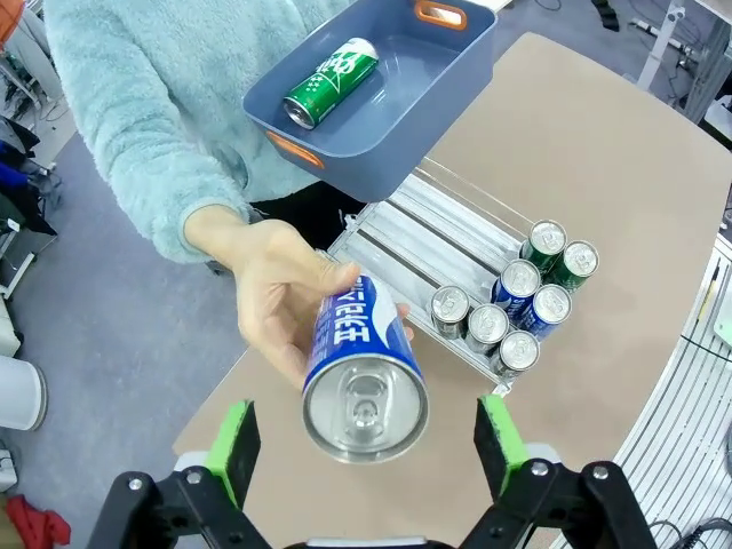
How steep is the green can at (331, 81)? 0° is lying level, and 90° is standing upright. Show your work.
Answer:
Ends: right (371, 44); left (293, 120)
Axis, left to right (right, down, forward): [0.61, -0.78, 0.13]
Up: [-0.16, -0.32, -0.93]
Result: 2 degrees
